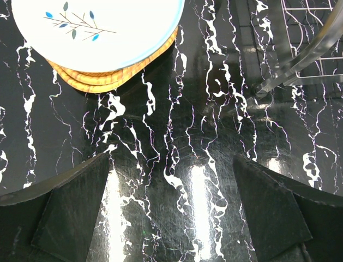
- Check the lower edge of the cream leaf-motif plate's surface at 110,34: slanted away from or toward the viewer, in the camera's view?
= toward
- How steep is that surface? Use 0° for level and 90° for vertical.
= 5 degrees
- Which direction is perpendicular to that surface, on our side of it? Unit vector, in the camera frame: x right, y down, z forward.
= (-0.02, -0.19, -0.98)
